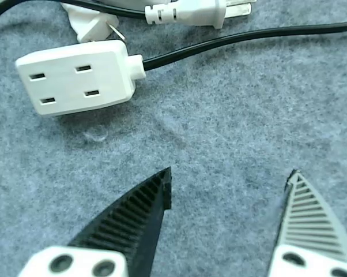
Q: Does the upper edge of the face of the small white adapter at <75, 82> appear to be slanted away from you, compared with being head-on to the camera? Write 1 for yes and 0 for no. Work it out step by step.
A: Normal (right, down, forward): (-0.01, 0.48, -0.88)
Result: 0
